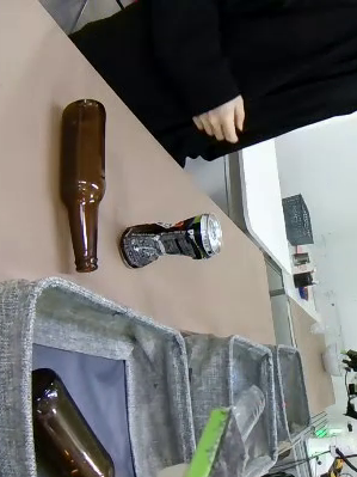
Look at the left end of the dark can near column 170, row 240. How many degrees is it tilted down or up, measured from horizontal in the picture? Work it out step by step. Ends: left column 119, row 247; right column 221, row 234
Result: 7 degrees down
